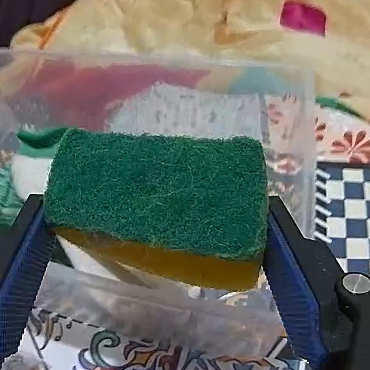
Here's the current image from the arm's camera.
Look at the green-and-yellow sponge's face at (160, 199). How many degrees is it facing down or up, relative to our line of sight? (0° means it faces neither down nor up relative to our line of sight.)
23° up
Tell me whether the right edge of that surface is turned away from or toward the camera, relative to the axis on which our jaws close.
toward
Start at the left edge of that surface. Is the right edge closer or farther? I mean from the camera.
closer
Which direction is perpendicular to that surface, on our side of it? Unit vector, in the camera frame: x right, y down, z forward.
x=-0.10, y=-0.41, z=-0.90
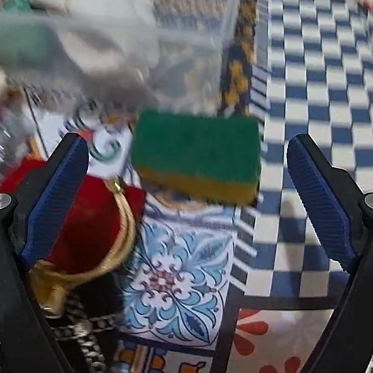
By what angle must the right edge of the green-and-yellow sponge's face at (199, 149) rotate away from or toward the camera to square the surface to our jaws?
turn it 4° away from the camera
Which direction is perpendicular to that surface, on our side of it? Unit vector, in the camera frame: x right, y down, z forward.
x=-0.06, y=-0.28, z=-0.96
